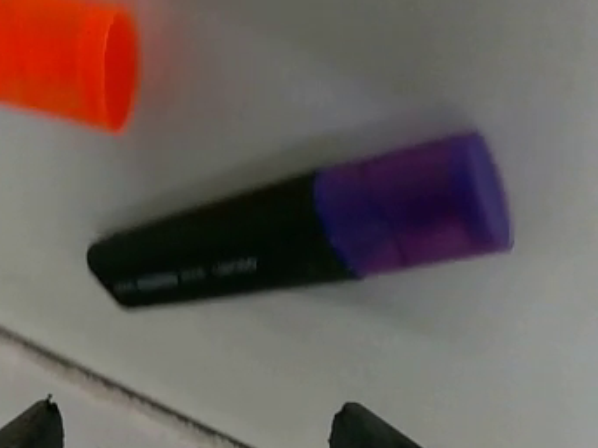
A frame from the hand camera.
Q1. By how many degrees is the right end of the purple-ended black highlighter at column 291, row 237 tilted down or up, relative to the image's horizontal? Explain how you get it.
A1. Ends: right column 504, row 190; left column 92, row 281
Result: 12 deg up

